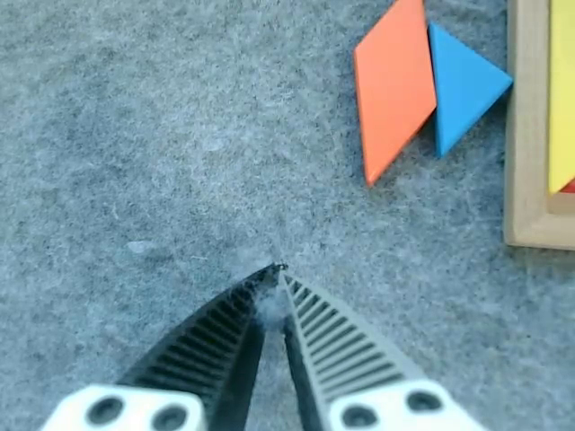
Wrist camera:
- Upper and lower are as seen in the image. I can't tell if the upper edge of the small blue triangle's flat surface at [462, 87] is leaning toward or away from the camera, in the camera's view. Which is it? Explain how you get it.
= Normal (right, down, forward): (-0.17, -0.16, -0.97)
Result: Away.
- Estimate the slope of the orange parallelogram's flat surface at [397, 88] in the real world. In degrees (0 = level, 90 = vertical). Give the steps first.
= Normal (right, down, forward): (-0.18, -0.17, -0.97)
Up: (-0.17, -0.16, -0.97)
Result: 1 degree.
